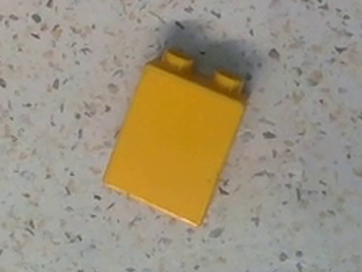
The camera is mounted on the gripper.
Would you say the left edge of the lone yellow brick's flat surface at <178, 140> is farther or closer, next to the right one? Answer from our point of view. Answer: farther
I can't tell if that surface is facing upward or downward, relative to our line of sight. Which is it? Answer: down
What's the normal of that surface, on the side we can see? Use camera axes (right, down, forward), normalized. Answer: [-0.18, 0.24, -0.95]
